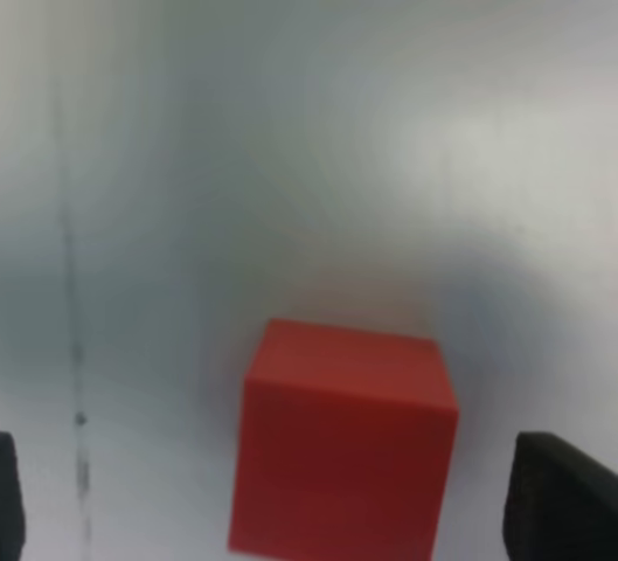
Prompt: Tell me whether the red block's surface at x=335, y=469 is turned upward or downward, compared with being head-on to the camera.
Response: Downward

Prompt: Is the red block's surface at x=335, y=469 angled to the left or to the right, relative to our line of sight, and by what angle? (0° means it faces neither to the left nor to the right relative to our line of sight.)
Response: To the left by 9°

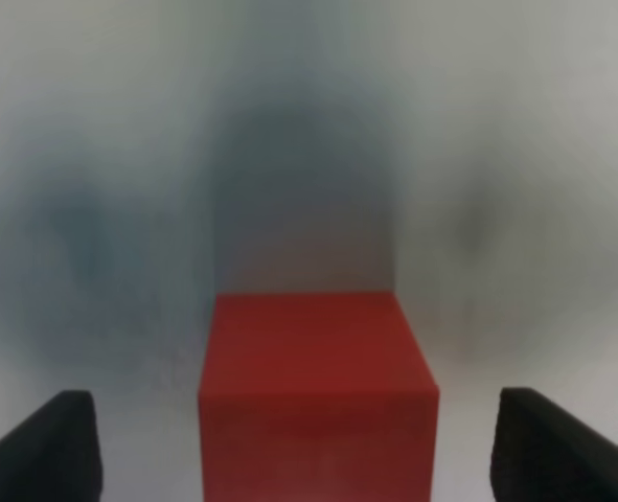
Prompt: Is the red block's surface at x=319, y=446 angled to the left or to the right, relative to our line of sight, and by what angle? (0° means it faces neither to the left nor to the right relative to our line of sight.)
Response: To the right by 3°

